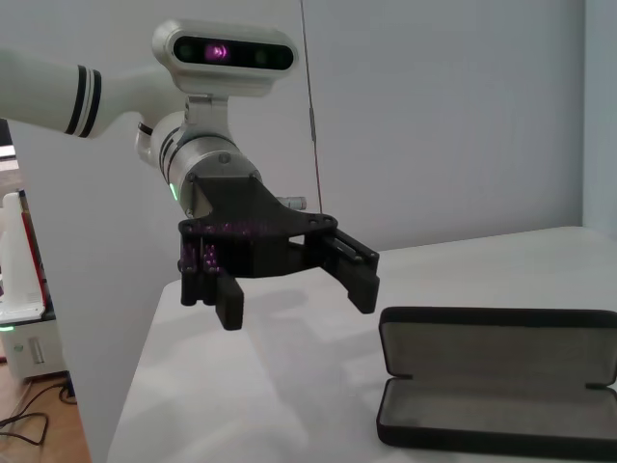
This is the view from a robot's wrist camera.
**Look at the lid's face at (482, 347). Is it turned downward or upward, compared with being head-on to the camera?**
Downward.

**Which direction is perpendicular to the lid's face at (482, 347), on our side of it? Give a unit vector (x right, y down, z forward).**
x=-0.28, y=0.58, z=-0.77

